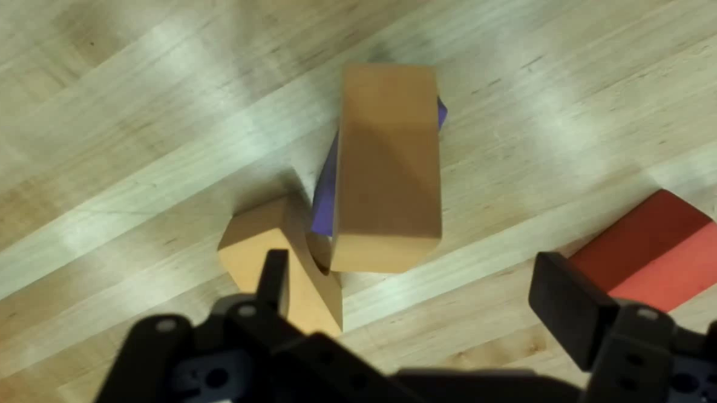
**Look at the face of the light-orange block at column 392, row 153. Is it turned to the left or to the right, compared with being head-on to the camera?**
right

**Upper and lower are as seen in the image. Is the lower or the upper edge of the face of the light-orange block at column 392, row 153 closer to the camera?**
lower

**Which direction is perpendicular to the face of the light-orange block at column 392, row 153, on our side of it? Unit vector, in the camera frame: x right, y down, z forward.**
x=0.09, y=-0.33, z=-0.94

